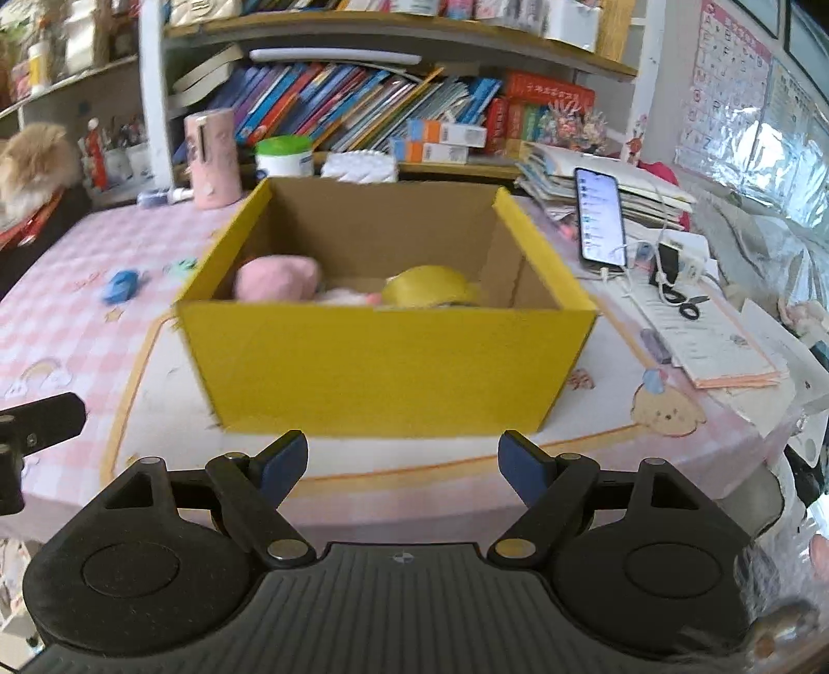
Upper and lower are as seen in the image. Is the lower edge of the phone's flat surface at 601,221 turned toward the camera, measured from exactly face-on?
yes

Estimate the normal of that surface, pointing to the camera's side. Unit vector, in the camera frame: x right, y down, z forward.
x=0.01, y=-0.19, z=-0.98

